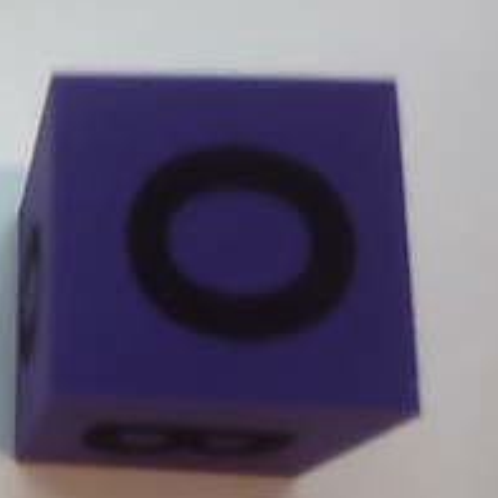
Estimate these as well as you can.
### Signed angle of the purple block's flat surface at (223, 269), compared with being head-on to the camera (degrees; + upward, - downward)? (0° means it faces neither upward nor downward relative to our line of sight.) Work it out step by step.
Normal (right, down, forward): (0.23, -0.34, -0.91)
Result: 19

